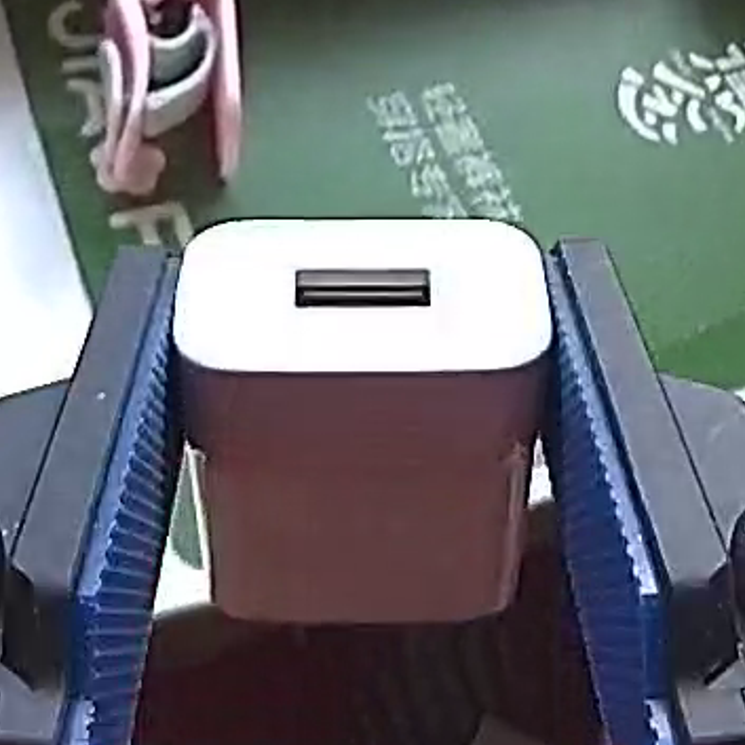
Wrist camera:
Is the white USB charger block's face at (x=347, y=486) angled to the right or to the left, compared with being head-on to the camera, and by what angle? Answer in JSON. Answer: {"direction": "left", "degrees": 1}
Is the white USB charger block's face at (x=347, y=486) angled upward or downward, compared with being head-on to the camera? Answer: Down.
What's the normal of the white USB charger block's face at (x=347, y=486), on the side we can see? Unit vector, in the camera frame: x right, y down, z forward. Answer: (0.00, 0.61, -0.80)
